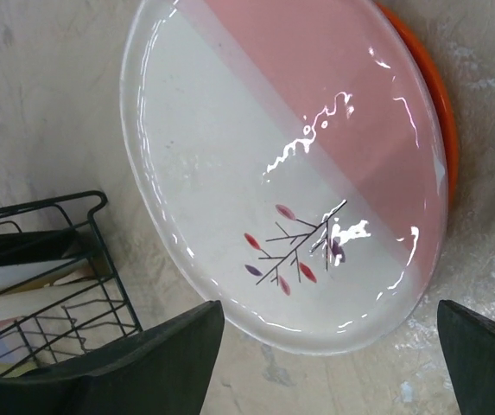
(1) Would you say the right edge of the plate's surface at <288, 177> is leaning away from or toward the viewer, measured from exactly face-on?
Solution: Toward.
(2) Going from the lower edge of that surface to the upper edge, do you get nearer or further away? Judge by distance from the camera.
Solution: Nearer.
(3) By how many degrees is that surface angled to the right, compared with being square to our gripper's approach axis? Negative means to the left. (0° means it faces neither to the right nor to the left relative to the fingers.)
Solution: -35
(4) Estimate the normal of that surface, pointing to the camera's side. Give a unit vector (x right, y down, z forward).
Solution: [-0.70, 0.32, -0.64]
